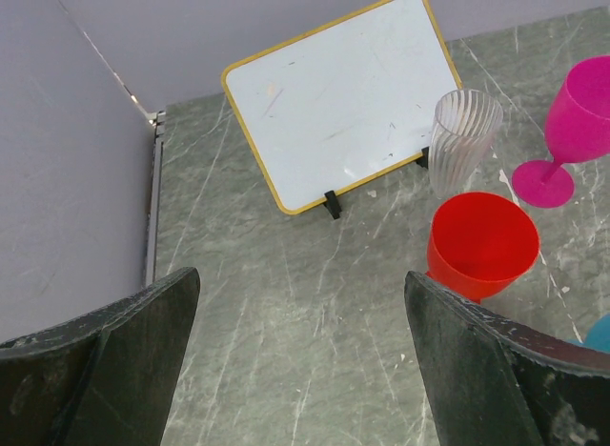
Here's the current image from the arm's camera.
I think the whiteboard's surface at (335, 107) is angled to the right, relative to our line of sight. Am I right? Yes
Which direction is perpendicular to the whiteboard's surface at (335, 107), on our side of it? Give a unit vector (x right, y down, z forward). [0.10, 0.04, -0.99]
